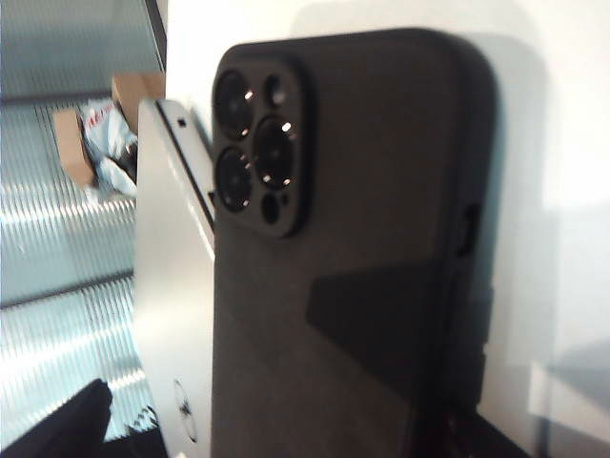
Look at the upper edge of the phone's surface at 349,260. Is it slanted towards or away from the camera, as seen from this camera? towards the camera
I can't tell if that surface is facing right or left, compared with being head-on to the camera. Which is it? left
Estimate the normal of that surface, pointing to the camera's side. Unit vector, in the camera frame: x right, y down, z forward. x=-0.76, y=0.18, z=-0.62
